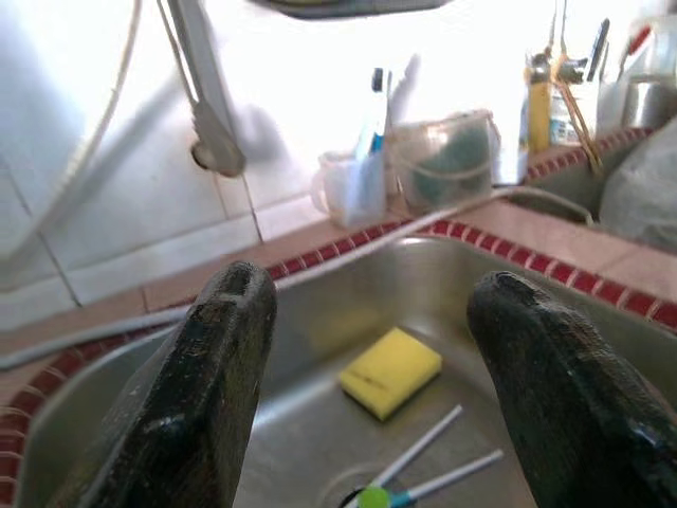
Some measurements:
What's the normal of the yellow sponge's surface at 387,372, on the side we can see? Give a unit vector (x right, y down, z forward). x=-0.10, y=-0.76, z=-0.64
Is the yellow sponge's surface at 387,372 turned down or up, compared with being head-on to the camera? up
